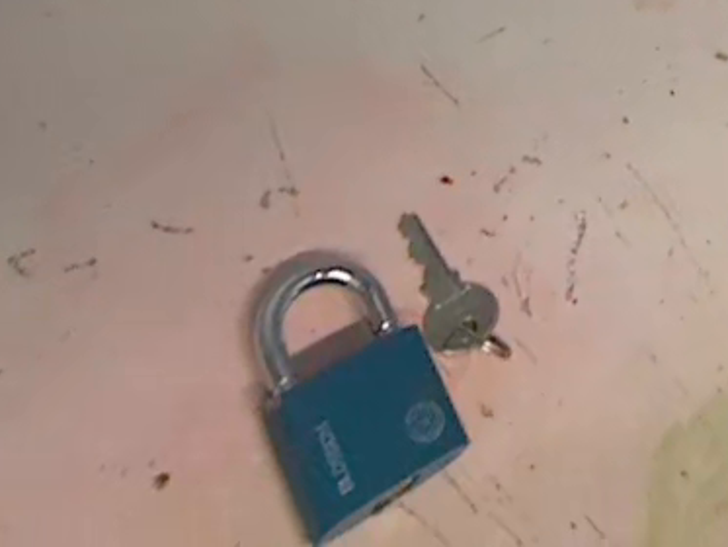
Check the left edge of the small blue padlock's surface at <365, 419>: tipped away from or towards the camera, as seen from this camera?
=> towards
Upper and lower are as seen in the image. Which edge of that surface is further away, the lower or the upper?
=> upper
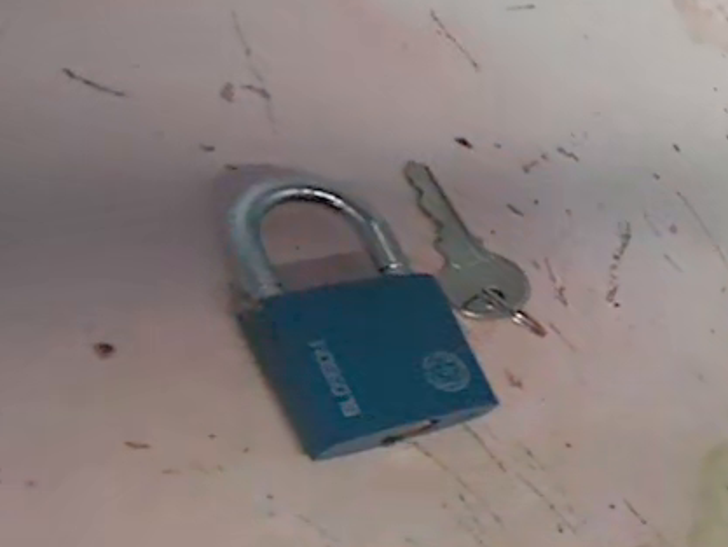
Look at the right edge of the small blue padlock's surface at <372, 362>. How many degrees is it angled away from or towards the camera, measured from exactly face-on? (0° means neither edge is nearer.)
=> away by 20 degrees
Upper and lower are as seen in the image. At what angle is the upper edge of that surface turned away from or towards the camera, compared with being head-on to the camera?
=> away by 25 degrees
